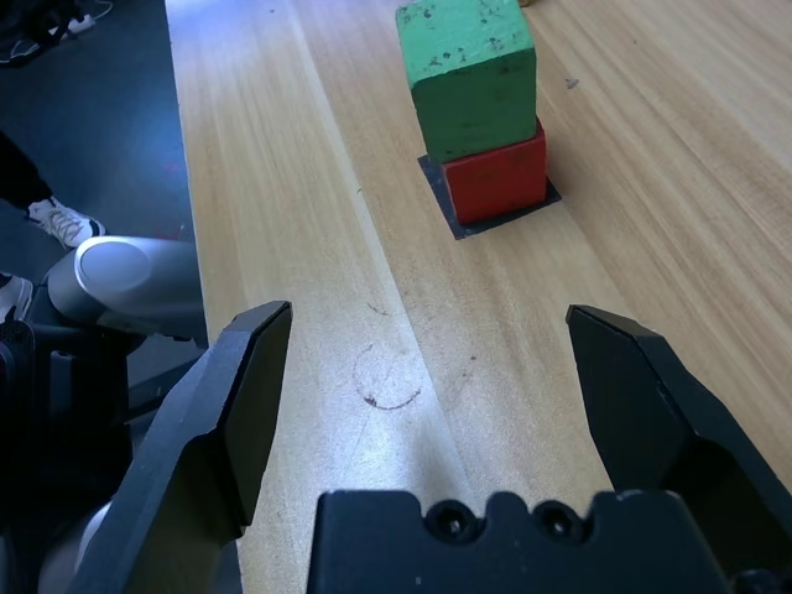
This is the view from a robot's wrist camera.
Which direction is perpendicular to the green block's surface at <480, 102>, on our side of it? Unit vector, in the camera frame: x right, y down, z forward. x=0.11, y=0.87, z=-0.48
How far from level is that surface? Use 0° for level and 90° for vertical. 90°.
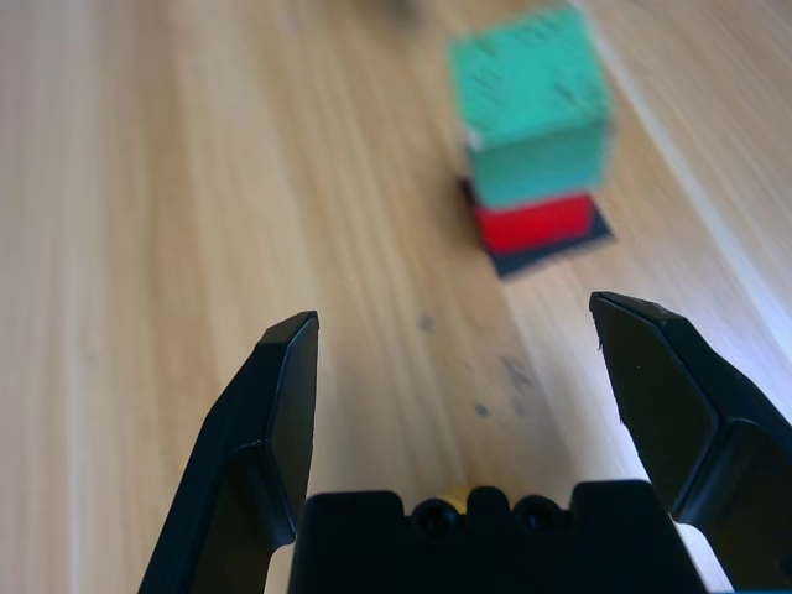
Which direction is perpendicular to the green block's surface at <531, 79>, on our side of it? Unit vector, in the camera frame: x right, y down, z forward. x=-0.26, y=-0.23, z=-0.94
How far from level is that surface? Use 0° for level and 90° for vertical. 4°.
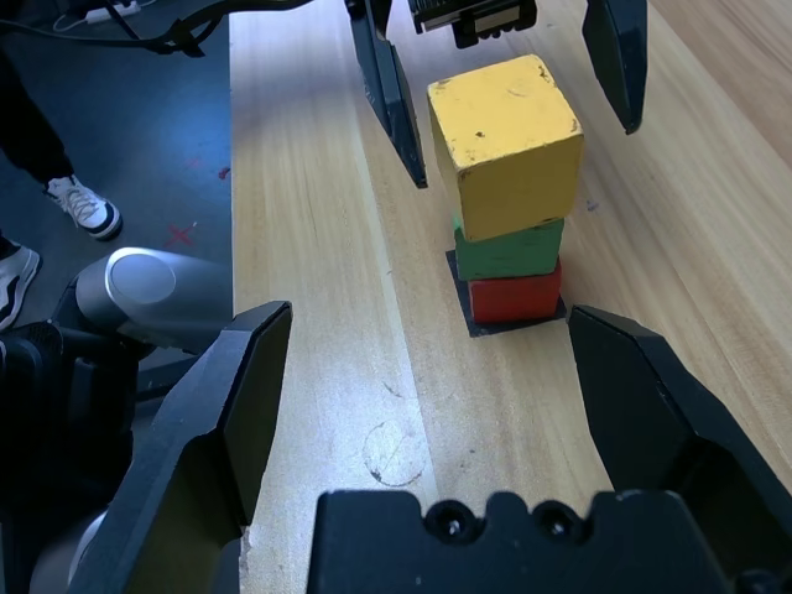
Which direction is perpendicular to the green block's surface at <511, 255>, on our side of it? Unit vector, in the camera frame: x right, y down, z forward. x=-0.01, y=0.85, z=-0.52
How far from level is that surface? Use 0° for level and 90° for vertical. 89°.
